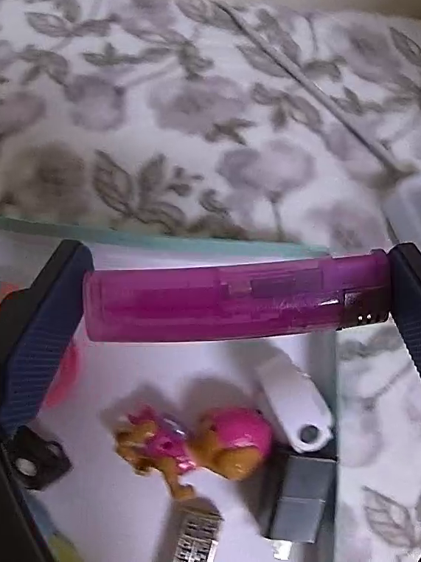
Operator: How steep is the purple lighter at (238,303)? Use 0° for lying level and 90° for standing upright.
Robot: 3°
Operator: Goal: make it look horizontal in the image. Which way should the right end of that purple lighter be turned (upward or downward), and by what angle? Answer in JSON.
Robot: {"turn": "down", "degrees": 4}
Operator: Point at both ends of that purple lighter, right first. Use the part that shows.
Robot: (391,284) and (84,307)
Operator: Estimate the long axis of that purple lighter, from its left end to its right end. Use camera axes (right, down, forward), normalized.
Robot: x=1.00, y=-0.06, z=-0.01
